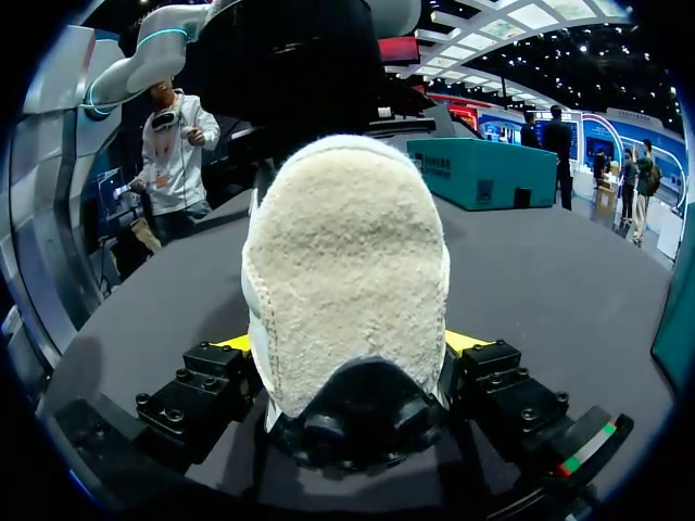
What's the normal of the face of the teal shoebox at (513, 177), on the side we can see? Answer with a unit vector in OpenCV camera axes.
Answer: x=0.10, y=0.45, z=-0.89
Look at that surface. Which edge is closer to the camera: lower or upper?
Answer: the upper edge
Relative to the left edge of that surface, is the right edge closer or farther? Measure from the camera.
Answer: farther
